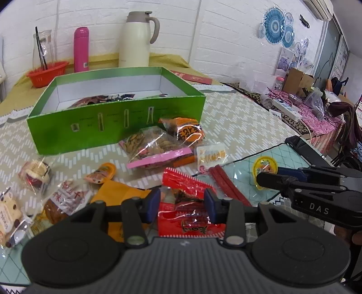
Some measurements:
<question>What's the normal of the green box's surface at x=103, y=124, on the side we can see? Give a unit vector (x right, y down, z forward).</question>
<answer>x=0.43, y=0.63, z=-0.65</answer>
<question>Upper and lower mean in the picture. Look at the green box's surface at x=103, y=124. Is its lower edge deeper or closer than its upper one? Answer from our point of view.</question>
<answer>deeper</answer>
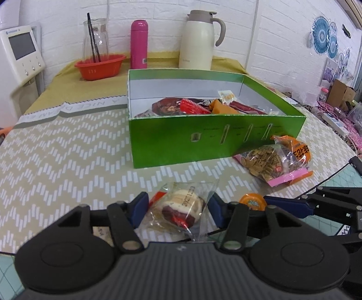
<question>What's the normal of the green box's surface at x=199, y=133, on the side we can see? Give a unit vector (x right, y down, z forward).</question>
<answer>x=0.26, y=0.65, z=-0.71</answer>
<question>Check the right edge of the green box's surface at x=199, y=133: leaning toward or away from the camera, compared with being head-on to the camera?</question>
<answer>away from the camera</answer>
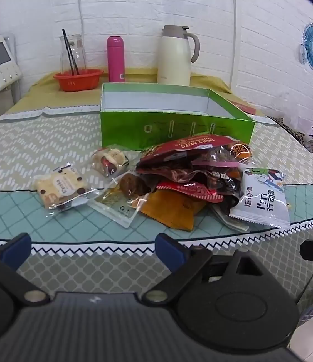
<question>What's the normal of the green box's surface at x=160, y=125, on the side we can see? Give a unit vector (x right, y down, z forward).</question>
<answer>x=0.15, y=0.65, z=-0.75</answer>
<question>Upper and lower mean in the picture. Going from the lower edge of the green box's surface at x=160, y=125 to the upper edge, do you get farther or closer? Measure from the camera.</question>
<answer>closer</answer>
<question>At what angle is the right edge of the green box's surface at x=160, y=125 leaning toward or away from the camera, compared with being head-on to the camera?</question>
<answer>away from the camera by 12°</answer>
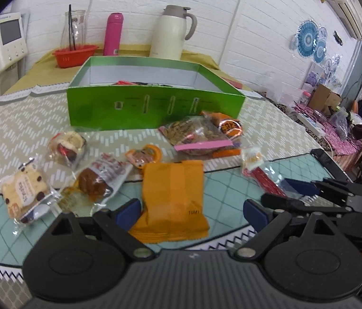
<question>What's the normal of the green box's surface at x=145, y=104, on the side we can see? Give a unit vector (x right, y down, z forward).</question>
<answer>x=0.31, y=0.68, z=-0.67</answer>
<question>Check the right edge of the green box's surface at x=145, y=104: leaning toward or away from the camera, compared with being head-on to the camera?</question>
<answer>away from the camera</answer>
